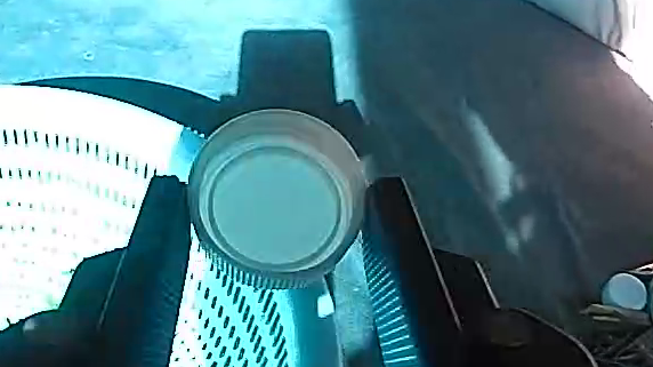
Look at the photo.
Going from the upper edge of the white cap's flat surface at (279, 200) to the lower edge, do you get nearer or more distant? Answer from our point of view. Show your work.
Normal (right, down, forward): [0.16, -0.27, -0.95]
Result: nearer

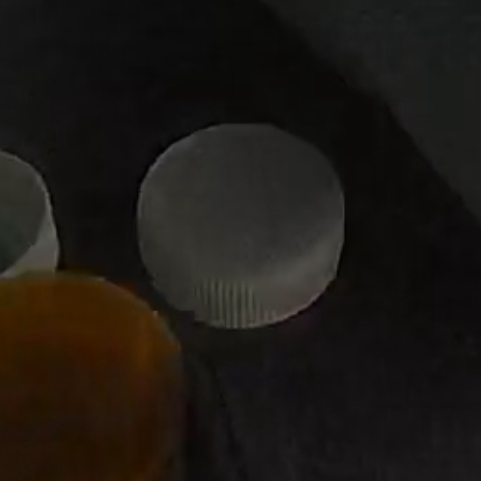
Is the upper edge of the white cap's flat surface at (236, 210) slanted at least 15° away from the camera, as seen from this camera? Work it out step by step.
Normal (right, down, forward): [0.04, -0.52, -0.85]
Result: yes

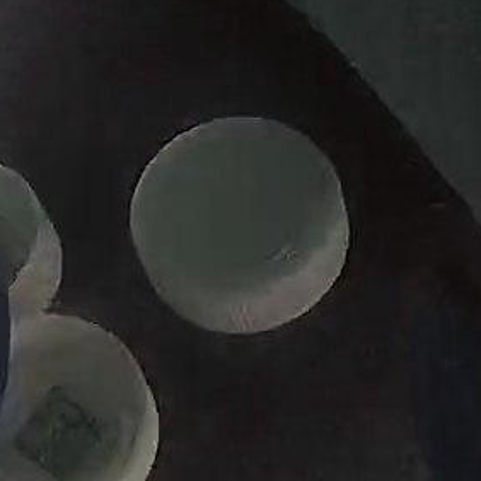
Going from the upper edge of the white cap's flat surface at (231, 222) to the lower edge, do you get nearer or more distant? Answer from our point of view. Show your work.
Normal (right, down, forward): [-0.09, -0.29, -0.95]
Result: nearer

